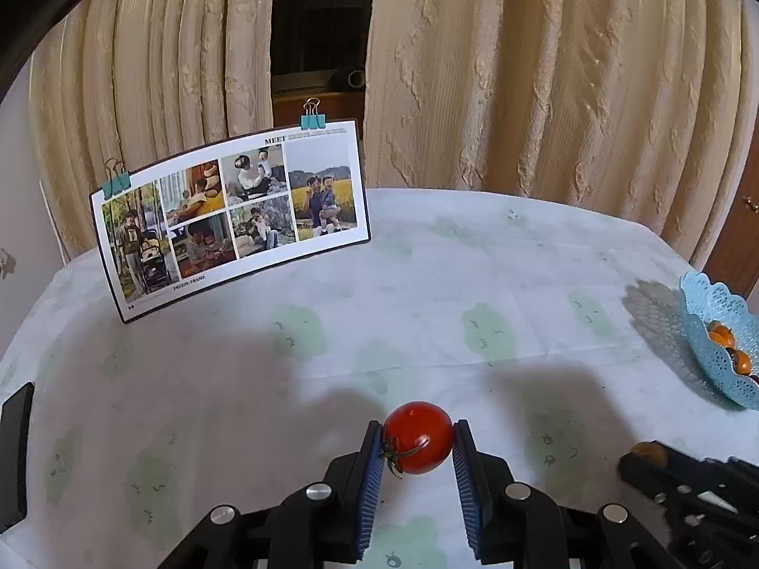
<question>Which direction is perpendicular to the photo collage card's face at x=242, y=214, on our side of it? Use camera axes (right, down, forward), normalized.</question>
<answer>(0.43, 0.24, -0.87)</answer>
